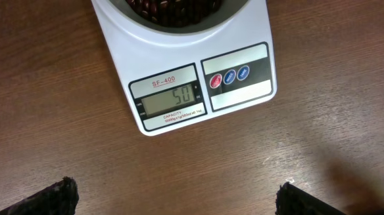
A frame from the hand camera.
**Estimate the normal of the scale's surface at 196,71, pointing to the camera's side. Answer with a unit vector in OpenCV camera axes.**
x=0.16, y=0.29, z=-0.94

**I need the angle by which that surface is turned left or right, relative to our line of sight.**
Right by 11 degrees

